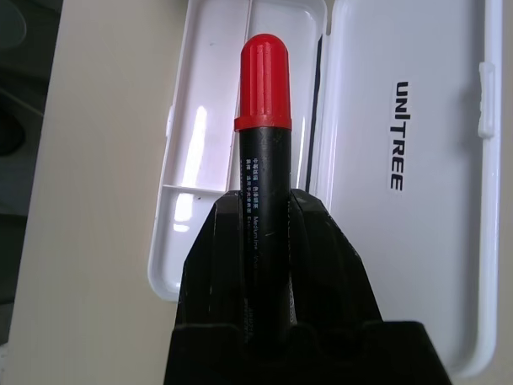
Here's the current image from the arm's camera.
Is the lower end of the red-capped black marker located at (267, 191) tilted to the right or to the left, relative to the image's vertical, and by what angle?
to the right by 1°
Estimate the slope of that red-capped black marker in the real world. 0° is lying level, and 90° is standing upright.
1°
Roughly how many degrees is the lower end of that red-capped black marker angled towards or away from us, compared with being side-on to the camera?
towards us by 4°
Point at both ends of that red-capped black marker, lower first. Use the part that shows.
(269, 352) and (264, 34)
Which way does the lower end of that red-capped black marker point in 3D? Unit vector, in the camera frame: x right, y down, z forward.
x=0.01, y=1.00, z=-0.05
